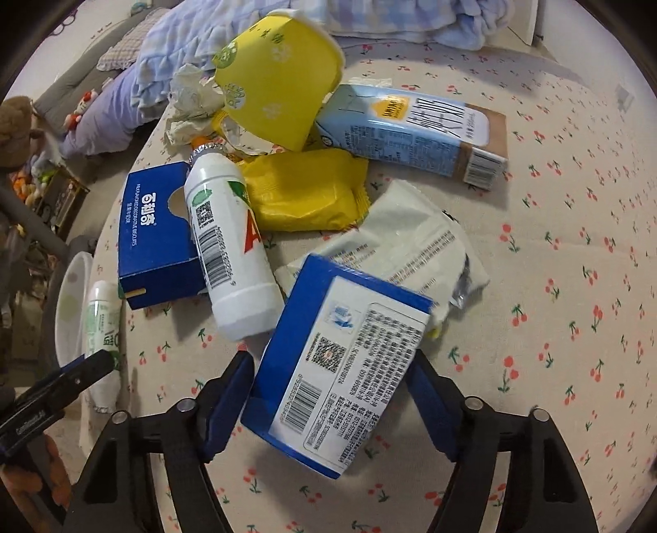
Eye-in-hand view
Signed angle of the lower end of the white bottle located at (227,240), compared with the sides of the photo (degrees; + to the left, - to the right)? -15
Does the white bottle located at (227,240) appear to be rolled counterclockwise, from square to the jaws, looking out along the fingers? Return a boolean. True
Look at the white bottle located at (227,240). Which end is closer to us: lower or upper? The lower end.
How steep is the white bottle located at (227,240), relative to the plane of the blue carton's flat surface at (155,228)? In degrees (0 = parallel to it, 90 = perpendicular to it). 14°.
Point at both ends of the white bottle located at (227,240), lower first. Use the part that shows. (257,334) and (206,144)
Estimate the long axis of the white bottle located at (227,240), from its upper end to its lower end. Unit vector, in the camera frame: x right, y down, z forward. [0.33, 0.94, -0.09]
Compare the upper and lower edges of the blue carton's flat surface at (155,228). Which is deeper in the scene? The upper edge.
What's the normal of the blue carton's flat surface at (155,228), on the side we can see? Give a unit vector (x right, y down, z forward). [0.38, -0.46, -0.80]
